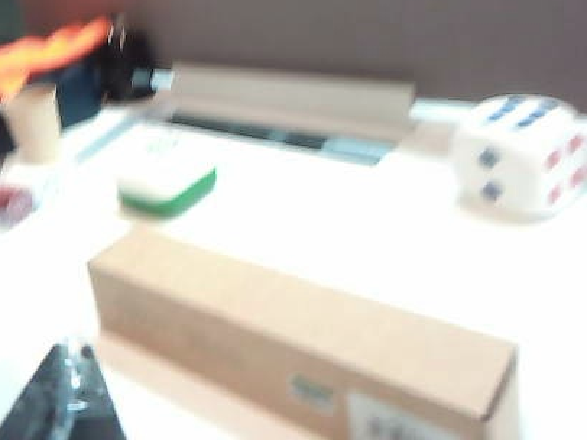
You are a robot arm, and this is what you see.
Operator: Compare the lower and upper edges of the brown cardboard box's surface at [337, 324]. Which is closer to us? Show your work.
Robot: Normal (right, down, forward): x=-0.10, y=-0.85, z=-0.52
Result: lower
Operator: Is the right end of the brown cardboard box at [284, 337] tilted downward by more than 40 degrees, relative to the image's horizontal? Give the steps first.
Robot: Ends: right [520, 420]; left [89, 267]
Result: nope
